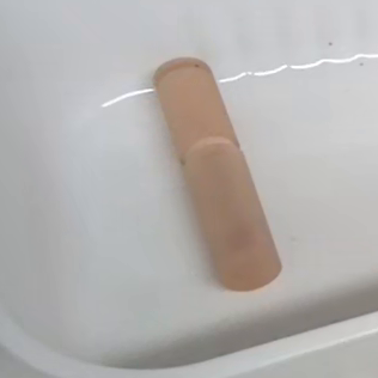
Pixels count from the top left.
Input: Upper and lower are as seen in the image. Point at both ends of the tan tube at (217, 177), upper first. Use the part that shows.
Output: (176, 58) and (256, 288)
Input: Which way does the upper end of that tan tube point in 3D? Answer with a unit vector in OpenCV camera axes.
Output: [-0.24, -0.80, 0.55]
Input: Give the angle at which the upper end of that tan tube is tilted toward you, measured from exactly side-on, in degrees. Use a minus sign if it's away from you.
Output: -34
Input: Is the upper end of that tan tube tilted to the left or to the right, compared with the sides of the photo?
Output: Left.
